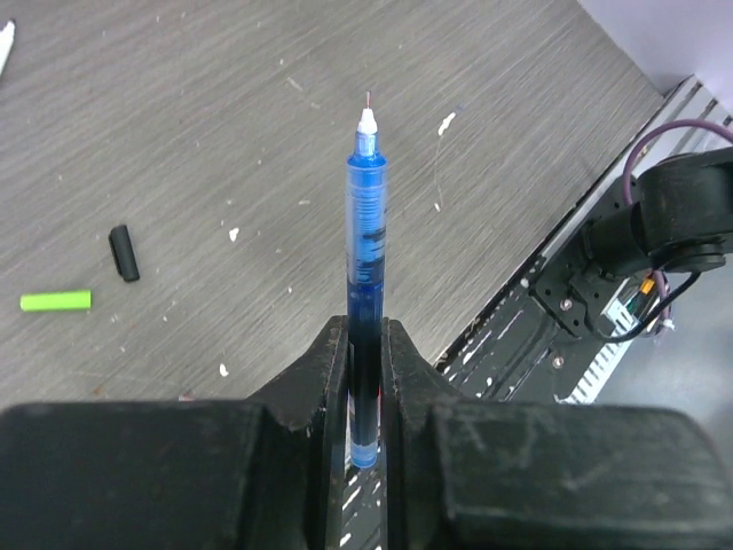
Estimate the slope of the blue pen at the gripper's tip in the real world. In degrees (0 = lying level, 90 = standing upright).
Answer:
44 degrees.
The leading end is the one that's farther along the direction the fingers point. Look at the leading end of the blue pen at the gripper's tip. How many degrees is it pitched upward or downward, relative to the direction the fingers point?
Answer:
Upward by 71 degrees.
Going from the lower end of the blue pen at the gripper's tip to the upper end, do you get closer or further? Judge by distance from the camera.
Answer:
Closer.
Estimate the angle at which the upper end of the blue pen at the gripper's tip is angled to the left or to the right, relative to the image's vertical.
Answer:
To the right by 1 degree.
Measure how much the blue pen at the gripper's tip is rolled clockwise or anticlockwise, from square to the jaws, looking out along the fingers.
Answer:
0 degrees.
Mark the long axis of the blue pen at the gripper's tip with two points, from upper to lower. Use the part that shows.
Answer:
column 367, row 93 and column 362, row 466
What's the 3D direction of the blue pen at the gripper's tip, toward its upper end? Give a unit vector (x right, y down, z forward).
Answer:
[0.01, -0.85, -0.53]
